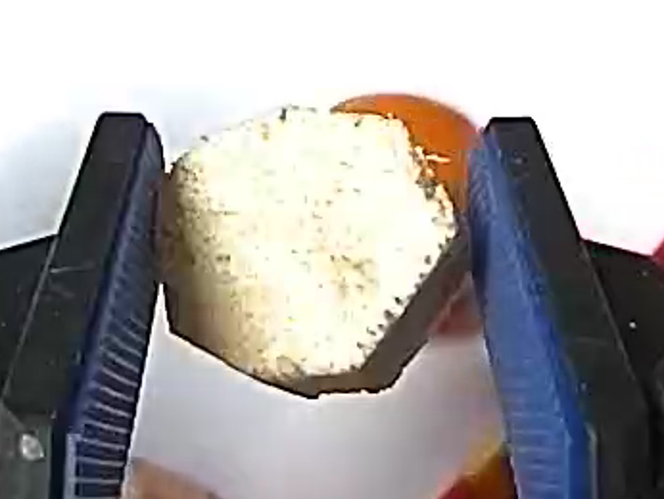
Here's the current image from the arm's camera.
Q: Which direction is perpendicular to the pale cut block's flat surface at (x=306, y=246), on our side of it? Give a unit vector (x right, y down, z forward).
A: x=-0.17, y=-0.31, z=-0.94
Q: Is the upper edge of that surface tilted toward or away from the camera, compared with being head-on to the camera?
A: away from the camera
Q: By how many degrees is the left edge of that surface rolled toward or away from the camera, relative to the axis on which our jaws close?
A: 12 degrees away from the camera
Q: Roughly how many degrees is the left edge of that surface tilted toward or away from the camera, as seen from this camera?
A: 12 degrees away from the camera
